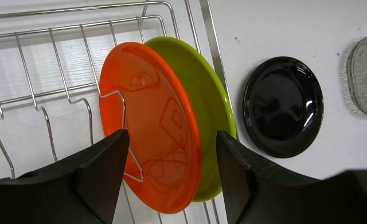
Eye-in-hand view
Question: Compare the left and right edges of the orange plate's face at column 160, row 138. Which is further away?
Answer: left

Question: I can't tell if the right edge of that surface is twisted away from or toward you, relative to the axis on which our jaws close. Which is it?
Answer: toward

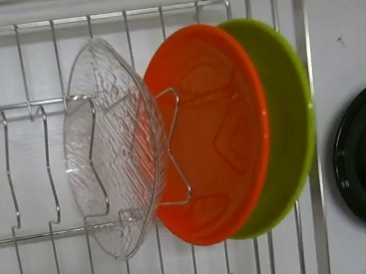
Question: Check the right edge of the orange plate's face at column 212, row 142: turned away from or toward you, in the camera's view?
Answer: toward

